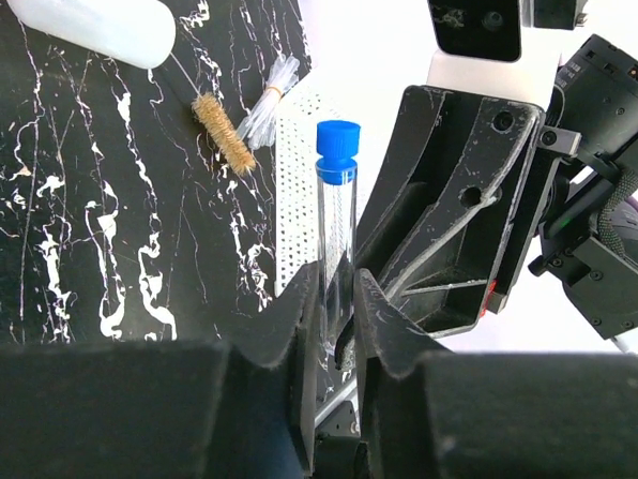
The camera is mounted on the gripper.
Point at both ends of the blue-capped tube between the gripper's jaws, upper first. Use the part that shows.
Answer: 336,120 and 337,354
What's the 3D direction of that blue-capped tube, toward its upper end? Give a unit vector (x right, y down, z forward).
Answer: x=-0.03, y=-0.84, z=-0.54
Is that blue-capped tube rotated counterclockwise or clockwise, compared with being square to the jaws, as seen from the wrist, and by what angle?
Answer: 0°.
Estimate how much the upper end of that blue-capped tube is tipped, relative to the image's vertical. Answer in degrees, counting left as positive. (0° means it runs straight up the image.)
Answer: 0
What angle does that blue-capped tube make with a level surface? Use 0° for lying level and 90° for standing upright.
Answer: 25°.
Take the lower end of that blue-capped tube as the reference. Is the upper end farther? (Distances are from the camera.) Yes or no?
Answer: No.
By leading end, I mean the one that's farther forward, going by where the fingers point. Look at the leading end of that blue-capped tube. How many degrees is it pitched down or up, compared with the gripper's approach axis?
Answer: Up by 71°.
